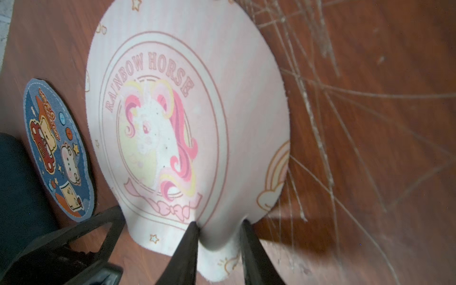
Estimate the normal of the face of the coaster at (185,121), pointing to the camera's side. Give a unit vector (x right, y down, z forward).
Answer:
x=-0.43, y=0.22, z=-0.87
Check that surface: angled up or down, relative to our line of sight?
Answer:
down
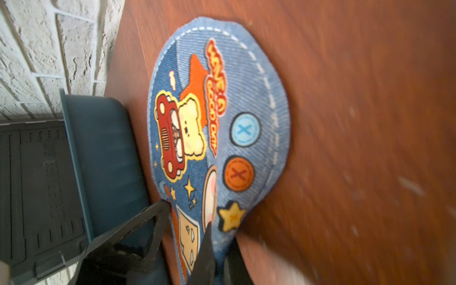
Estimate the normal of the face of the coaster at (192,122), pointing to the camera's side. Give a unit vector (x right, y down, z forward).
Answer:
x=-0.73, y=0.17, z=-0.66
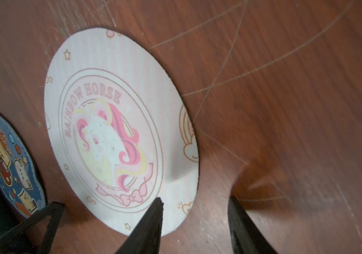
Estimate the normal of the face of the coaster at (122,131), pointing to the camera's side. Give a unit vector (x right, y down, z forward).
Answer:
x=-0.46, y=0.26, z=-0.85
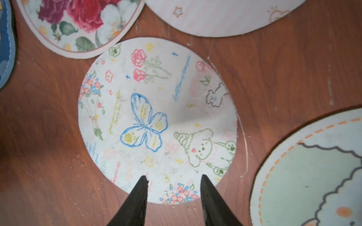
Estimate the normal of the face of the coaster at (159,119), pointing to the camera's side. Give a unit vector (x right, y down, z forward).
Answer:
x=-0.16, y=0.19, z=-0.97
